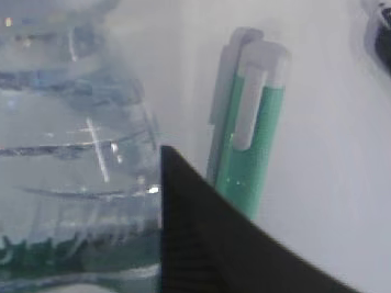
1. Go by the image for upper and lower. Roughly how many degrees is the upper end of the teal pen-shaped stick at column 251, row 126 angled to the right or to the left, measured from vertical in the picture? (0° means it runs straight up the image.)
11 deg to the right
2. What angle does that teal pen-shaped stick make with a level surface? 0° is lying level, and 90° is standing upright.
0 deg
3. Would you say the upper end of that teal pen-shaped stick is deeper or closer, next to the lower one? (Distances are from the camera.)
closer
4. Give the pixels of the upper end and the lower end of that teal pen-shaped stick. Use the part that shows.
column 268, row 42 and column 233, row 213
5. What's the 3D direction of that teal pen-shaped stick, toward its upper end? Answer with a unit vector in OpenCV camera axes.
[0.16, -0.85, -0.51]
